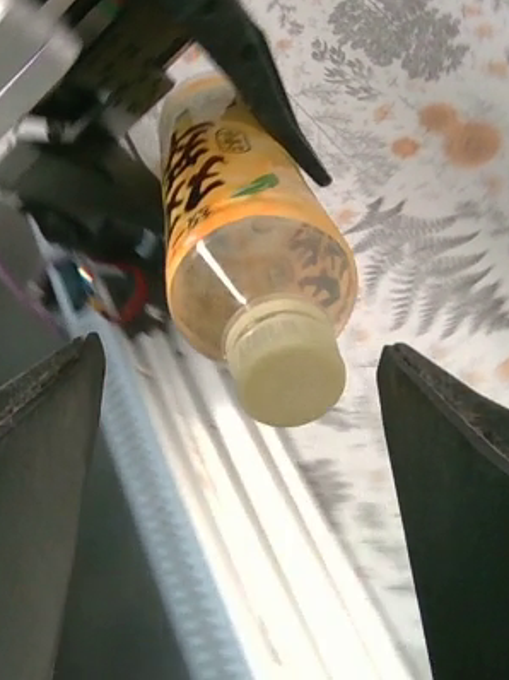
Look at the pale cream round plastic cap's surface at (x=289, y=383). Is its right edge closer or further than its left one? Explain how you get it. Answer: Normal (right, down, forward): (0.16, 0.45, -0.88)
Result: further
